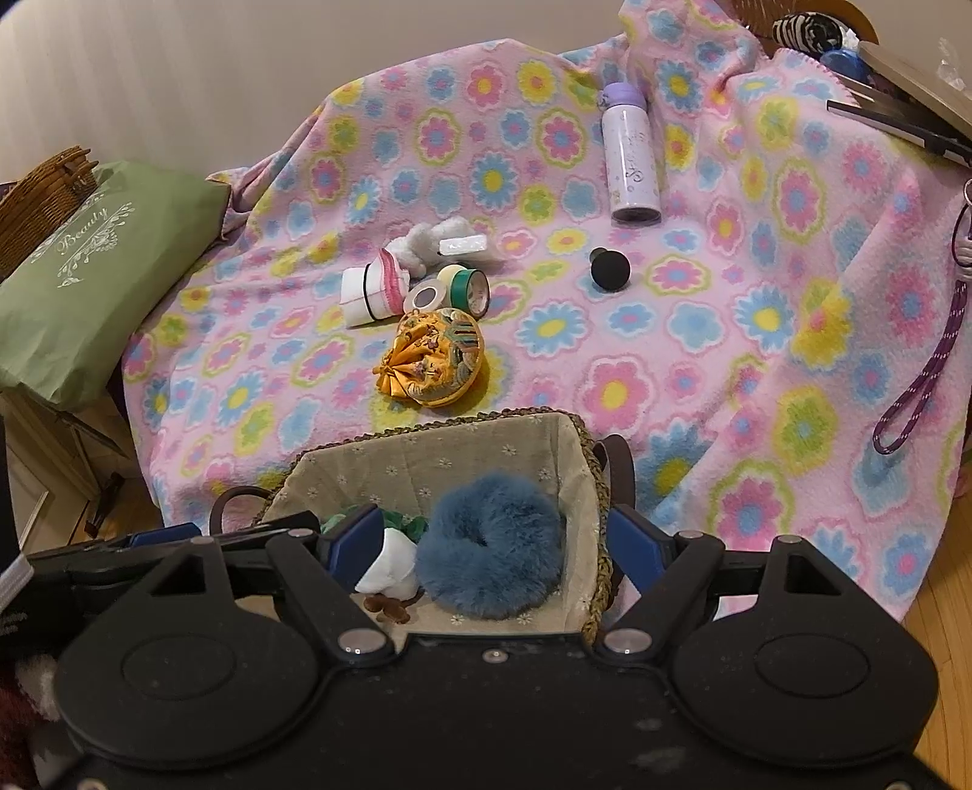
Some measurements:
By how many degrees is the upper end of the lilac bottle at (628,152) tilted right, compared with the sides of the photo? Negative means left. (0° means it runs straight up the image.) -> -9
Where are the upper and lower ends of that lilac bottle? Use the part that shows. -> (616,82) and (638,223)
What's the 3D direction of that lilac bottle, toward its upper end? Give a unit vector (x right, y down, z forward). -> [-0.04, -1.00, -0.02]
